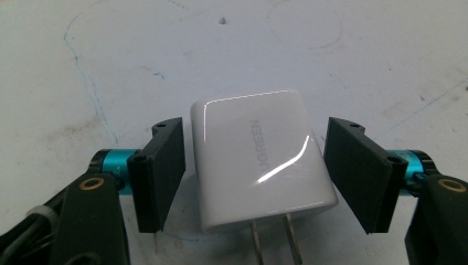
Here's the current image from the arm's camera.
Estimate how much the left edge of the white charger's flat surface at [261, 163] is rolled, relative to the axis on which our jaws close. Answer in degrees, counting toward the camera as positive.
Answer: 1
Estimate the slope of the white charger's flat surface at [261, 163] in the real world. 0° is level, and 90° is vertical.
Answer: 3 deg
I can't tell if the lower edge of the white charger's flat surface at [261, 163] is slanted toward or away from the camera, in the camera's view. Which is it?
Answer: toward the camera
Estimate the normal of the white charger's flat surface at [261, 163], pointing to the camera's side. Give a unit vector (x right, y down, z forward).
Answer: [0.01, -0.42, -0.91]
